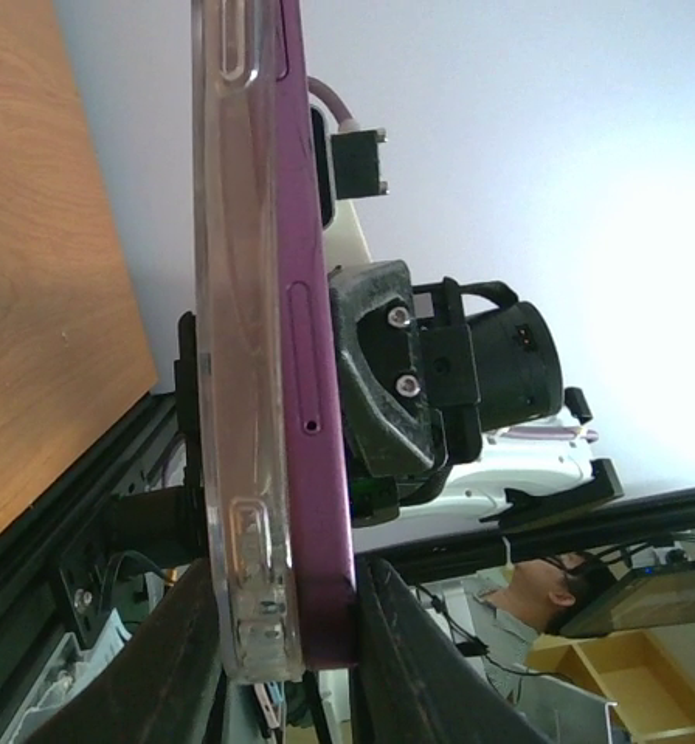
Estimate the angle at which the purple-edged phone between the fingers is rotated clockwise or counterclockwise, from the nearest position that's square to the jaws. Counterclockwise by 4°.
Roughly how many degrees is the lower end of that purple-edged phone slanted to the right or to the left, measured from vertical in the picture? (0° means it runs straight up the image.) To the right by 4°.
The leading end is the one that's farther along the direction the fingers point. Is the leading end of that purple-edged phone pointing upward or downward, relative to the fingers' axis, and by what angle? Upward by 62°.
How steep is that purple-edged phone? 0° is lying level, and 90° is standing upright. 8°.
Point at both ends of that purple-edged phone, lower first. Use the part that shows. [328, 668] and [283, 0]
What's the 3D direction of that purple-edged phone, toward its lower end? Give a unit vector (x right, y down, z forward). (0.07, 1.00, -0.05)
